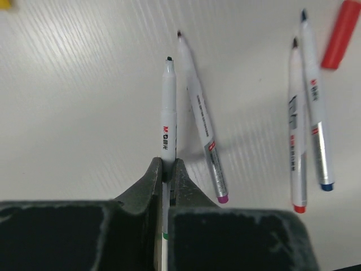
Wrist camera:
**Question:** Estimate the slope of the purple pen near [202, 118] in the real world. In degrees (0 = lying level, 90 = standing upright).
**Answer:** 2 deg

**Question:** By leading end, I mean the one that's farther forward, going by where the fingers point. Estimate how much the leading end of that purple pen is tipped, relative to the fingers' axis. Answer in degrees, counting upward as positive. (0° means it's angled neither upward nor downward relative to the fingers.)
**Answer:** 54

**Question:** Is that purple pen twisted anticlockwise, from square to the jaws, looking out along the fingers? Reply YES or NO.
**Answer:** YES

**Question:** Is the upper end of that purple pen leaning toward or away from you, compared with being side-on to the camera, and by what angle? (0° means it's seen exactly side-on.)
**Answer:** 12 deg toward me

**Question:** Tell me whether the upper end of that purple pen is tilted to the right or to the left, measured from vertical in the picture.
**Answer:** to the left

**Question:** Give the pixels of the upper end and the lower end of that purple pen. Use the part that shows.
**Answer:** [180, 30] and [223, 203]

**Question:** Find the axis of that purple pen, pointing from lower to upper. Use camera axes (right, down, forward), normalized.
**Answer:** (-0.26, -0.94, -0.23)

